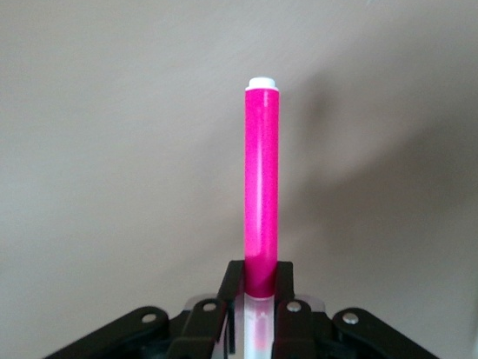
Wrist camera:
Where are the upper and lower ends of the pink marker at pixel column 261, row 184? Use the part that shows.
column 262, row 77 and column 260, row 297
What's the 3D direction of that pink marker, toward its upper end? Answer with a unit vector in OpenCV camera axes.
[0.00, -0.99, -0.15]
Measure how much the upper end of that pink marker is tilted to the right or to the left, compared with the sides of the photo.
to the right by 1°
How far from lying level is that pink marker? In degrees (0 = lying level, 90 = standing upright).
11°
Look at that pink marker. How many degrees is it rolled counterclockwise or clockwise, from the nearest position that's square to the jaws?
clockwise by 2°
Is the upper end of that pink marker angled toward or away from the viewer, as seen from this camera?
toward the viewer
